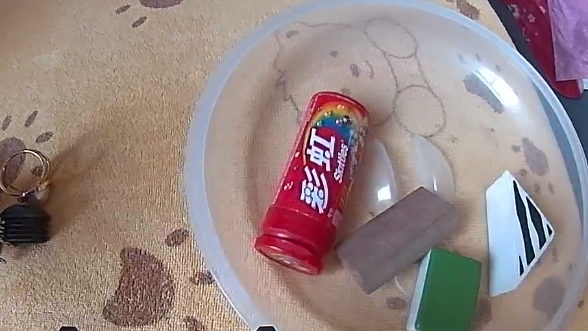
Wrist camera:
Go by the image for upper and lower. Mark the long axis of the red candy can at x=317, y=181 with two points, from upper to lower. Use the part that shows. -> x=344, y=95 and x=285, y=266
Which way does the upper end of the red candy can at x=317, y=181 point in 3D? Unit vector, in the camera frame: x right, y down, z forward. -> [0.33, -0.86, 0.40]
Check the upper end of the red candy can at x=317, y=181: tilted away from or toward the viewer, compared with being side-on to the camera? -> away from the viewer
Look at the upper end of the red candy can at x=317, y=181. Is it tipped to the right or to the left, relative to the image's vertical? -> to the right
